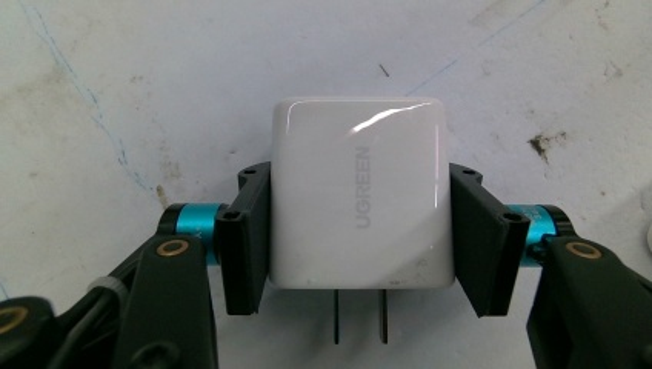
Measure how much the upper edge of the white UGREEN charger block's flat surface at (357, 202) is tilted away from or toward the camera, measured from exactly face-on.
Away from the camera by 2 degrees

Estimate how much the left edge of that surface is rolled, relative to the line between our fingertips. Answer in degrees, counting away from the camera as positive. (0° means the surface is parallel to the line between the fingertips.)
1

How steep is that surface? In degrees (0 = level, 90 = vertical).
5 degrees

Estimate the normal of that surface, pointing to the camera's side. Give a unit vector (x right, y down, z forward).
x=-0.02, y=-0.08, z=-1.00

